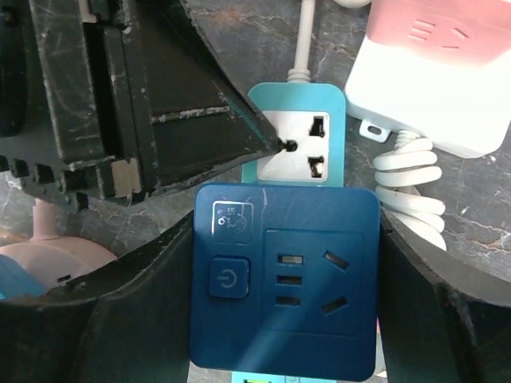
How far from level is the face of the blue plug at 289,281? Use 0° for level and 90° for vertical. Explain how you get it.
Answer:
Normal (right, down, forward): [-0.17, -0.01, -0.99]
Up: [-0.16, -0.03, -0.99]
Result: 1°
